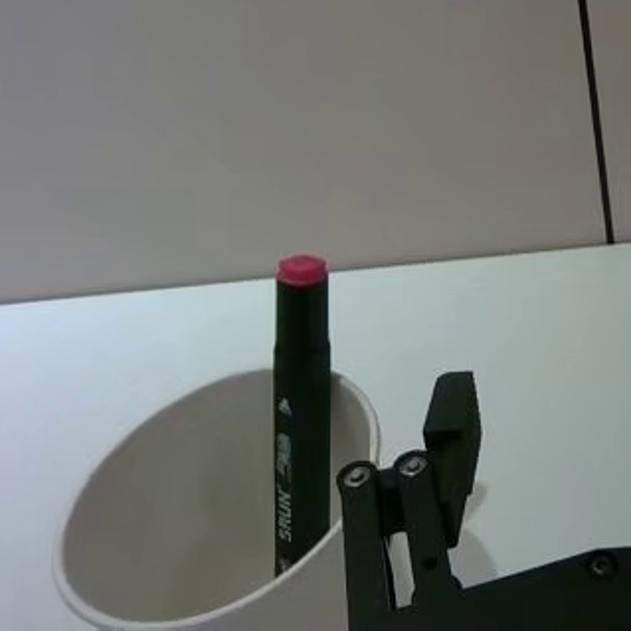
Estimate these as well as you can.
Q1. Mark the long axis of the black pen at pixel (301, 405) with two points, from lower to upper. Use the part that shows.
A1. (302, 570) and (302, 256)

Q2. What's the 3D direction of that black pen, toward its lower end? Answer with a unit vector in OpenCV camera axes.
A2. x=0.02, y=0.88, z=0.47

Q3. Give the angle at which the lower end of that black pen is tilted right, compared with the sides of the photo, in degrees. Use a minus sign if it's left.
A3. 0

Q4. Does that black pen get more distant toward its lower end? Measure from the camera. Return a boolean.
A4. True

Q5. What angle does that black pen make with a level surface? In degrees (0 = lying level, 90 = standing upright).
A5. 68 degrees.

